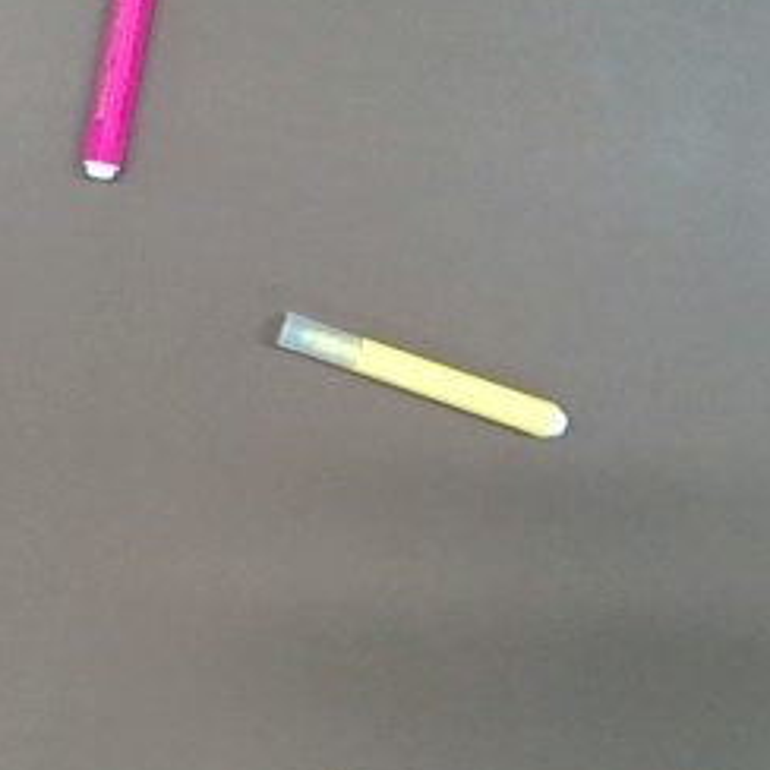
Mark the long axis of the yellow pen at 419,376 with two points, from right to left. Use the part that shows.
566,427 and 280,328

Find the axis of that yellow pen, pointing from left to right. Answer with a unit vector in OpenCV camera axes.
x=0.92, y=0.32, z=0.24

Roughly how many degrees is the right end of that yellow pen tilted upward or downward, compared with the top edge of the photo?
Down by 19°

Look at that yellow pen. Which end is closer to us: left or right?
Left

